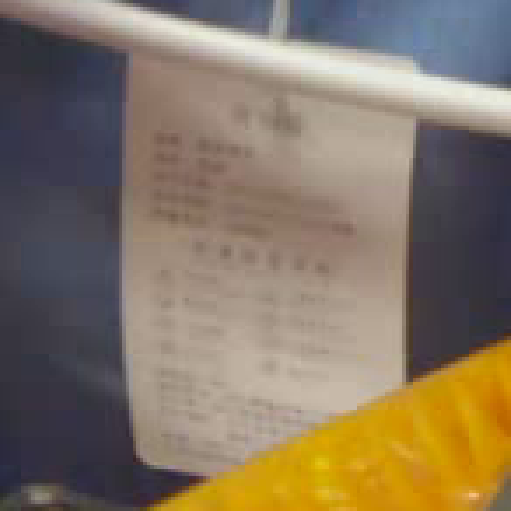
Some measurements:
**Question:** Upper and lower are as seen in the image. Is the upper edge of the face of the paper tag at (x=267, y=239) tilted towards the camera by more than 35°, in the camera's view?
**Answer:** no

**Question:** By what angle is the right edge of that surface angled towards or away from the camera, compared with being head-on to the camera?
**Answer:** towards the camera by 16°

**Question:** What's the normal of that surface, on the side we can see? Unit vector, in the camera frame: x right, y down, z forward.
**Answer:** (-0.26, 0.43, -0.86)

